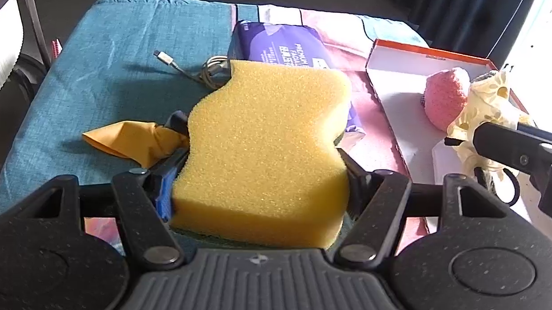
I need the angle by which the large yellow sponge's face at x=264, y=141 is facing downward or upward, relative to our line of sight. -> Up by 43°.
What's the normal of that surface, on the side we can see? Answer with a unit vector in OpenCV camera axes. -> (0.03, -0.65, -0.76)
